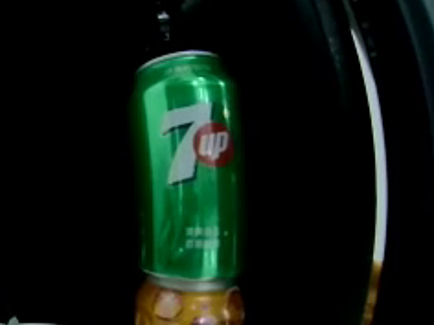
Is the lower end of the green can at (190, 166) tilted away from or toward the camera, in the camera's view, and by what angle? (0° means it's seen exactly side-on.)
Toward by 4°
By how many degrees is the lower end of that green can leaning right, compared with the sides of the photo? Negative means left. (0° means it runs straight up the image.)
3
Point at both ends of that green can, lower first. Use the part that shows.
(189, 279) and (177, 51)
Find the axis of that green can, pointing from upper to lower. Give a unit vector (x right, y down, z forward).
x=0.05, y=1.00, z=-0.07
